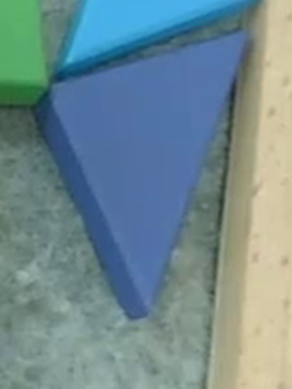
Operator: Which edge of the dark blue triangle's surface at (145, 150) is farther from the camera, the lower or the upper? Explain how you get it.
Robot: Normal (right, down, forward): (0.45, -0.36, -0.81)
Result: The upper edge
